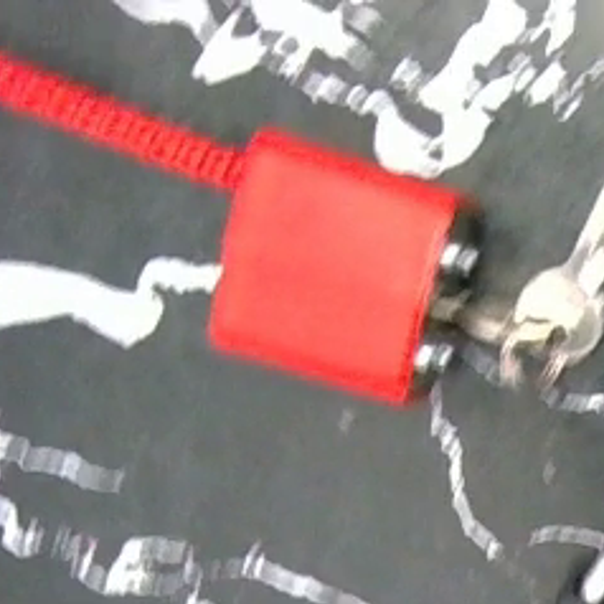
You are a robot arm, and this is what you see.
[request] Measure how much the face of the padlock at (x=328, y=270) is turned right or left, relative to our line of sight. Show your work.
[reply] Normal (right, down, forward): (-0.34, -0.01, -0.94)
Result: 19 degrees left
